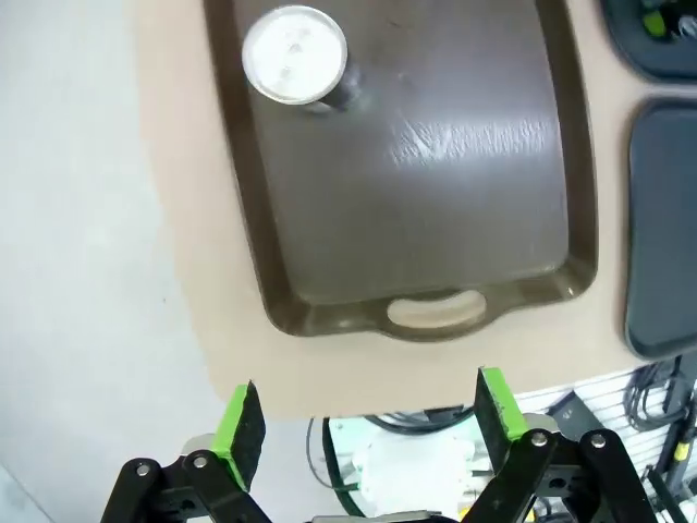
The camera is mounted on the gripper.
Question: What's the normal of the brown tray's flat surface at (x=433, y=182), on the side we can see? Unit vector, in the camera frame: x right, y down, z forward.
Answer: [-0.10, 0.30, -0.95]

